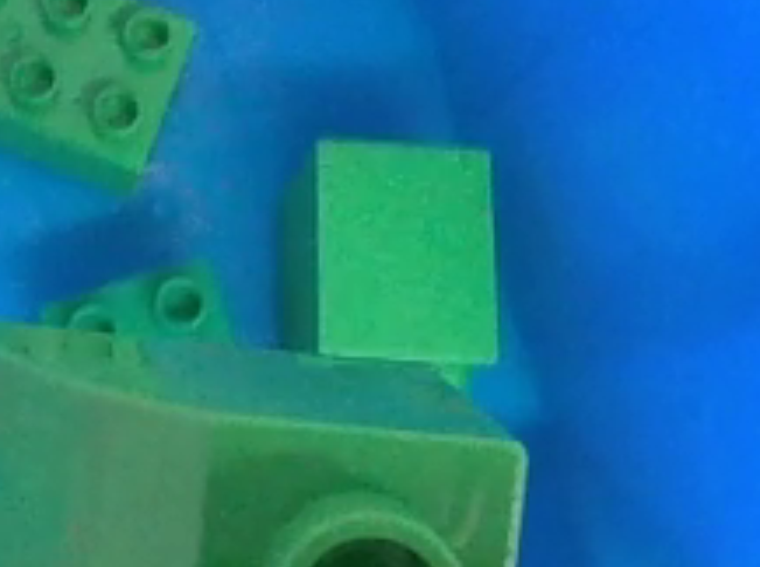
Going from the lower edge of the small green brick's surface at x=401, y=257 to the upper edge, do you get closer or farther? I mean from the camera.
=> farther
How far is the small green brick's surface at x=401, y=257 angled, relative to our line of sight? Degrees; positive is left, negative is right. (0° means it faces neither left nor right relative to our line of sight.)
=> -15
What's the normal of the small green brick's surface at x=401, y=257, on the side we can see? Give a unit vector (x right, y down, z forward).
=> [0.25, -0.22, -0.94]
